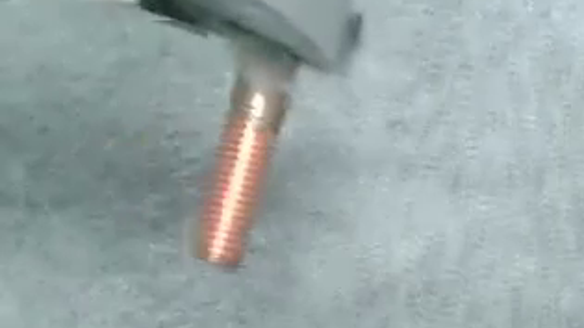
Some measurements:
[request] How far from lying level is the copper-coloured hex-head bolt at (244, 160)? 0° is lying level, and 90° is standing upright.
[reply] 43°
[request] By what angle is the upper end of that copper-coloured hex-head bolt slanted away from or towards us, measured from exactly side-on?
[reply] away by 1°
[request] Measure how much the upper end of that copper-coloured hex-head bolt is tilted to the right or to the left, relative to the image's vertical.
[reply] right by 16°
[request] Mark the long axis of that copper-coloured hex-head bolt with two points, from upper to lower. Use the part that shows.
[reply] (273, 54) and (215, 263)
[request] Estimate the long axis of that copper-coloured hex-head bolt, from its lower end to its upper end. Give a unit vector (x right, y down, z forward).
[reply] (0.29, -0.96, 0.02)
